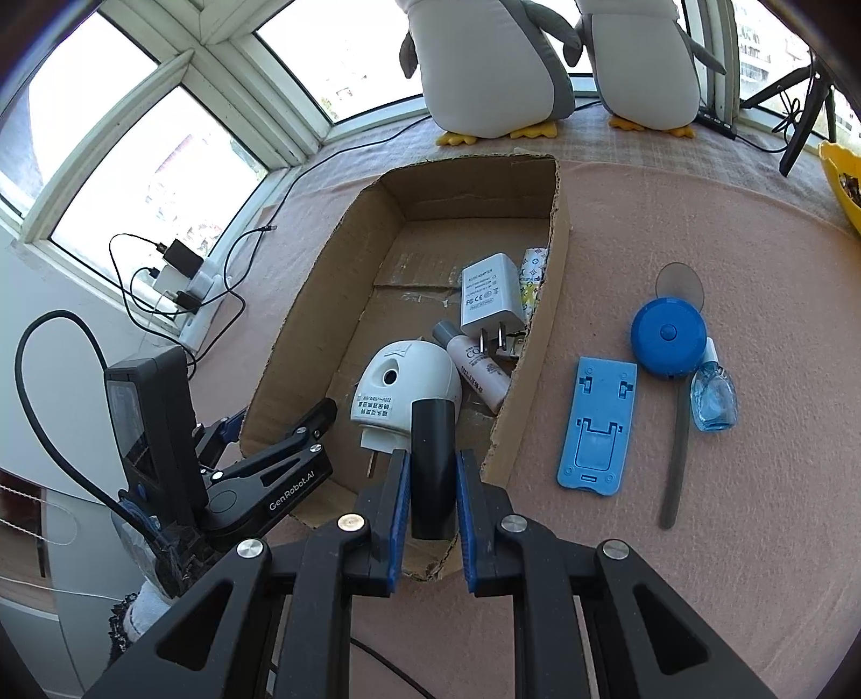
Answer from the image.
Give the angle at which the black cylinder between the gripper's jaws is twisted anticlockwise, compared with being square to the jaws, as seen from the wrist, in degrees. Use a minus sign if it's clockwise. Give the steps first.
Ends: upper (433,399); lower (434,540)
Axis, lower to upper (right, down, forward): [-0.01, -0.96, 0.28]
Fingers: [0.00, -0.19, 0.98]
Result: 1
